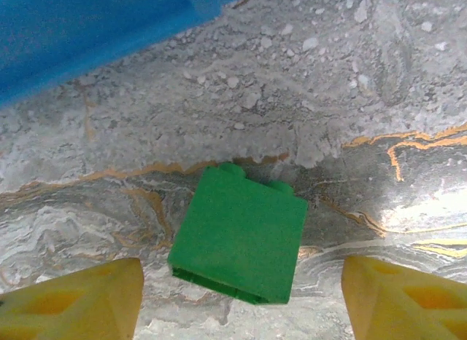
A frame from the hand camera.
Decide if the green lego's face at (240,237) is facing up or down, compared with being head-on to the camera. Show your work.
Normal (right, down, forward): [0.17, -0.42, -0.89]
Result: Up

